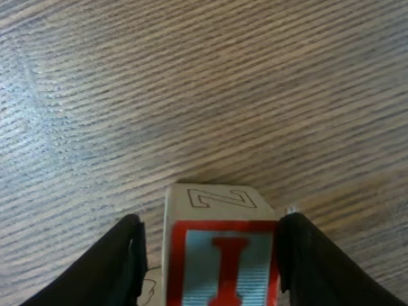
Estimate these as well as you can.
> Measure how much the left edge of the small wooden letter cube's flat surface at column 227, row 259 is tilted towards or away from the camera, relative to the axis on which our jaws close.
Towards the camera by 8°
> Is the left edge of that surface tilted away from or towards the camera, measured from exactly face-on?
Towards the camera
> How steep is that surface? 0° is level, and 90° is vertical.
9°
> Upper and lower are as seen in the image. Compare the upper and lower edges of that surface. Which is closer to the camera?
The upper edge
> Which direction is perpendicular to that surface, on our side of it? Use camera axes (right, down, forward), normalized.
[0.11, 0.12, -0.99]
